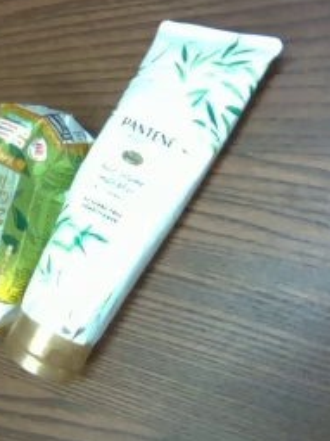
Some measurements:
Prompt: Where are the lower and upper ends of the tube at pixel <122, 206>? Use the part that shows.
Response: <34, 374> and <224, 12>

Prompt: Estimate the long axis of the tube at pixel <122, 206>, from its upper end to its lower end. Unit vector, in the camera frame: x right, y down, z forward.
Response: (-0.45, 0.88, -0.17)

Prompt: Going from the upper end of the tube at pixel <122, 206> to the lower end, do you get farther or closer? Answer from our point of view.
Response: closer

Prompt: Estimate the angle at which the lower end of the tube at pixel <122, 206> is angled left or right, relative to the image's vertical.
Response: left by 28 degrees

